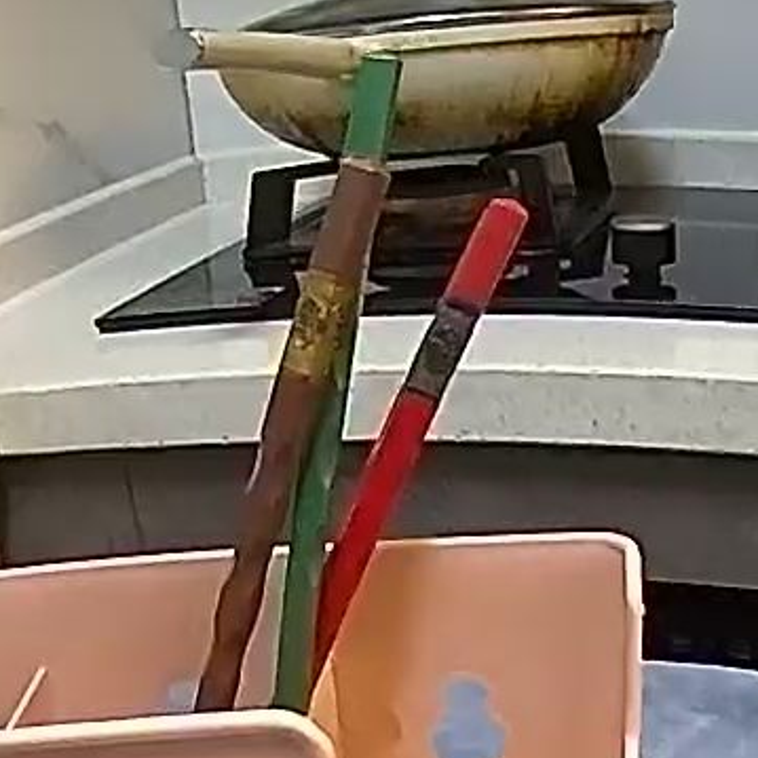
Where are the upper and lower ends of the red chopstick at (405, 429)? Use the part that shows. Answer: (513, 196) and (305, 667)
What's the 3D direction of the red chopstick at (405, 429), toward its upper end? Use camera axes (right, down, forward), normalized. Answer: x=0.38, y=-0.92, z=-0.04
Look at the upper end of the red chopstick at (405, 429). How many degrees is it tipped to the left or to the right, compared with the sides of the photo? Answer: Right by 24°.
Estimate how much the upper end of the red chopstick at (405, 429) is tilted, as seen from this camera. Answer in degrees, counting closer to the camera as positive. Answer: 4
